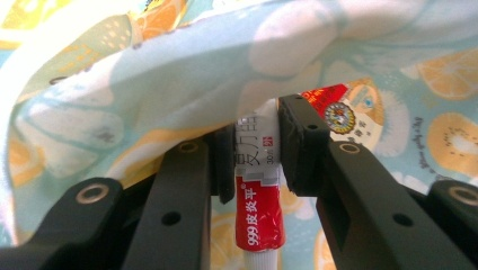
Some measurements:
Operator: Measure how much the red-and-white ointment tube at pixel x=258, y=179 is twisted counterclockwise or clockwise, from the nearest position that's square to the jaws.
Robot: 1° counterclockwise
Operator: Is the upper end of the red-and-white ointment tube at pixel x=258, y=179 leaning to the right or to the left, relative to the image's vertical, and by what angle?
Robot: 2° to the left
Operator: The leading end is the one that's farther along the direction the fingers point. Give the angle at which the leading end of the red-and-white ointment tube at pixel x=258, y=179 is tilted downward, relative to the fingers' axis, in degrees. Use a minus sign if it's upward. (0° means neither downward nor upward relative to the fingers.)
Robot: -63
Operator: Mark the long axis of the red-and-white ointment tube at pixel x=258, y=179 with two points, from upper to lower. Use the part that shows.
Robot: x=256, y=100 and x=261, y=269
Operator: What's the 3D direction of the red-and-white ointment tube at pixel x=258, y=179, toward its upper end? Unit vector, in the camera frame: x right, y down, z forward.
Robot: (-0.02, -0.99, 0.16)
